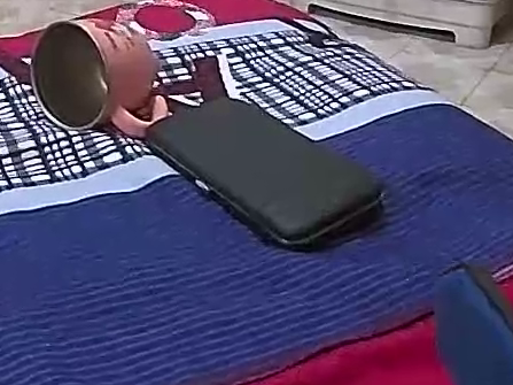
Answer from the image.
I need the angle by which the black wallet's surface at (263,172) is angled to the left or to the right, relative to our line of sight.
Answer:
Right by 1 degree
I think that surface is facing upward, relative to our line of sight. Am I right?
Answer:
Yes
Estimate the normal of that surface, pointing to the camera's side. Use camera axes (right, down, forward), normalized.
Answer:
(0.01, -0.81, -0.59)
